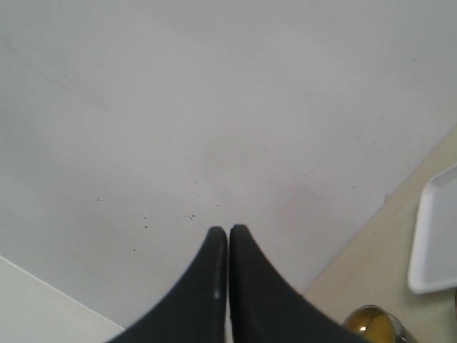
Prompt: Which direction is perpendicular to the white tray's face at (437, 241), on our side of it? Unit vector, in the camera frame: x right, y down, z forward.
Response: [-0.86, -0.51, 0.00]

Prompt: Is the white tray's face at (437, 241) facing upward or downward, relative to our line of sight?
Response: upward

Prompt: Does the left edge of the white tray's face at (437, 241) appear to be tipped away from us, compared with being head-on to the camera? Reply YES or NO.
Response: YES

